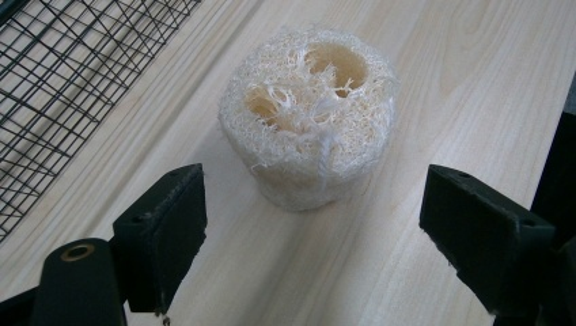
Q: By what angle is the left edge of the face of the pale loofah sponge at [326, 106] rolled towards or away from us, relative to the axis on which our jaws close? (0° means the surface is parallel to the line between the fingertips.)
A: 6° away
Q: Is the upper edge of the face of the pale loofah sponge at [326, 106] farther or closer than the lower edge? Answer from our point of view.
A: farther
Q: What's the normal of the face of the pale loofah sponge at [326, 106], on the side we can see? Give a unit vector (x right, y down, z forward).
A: [-0.10, -0.48, -0.87]
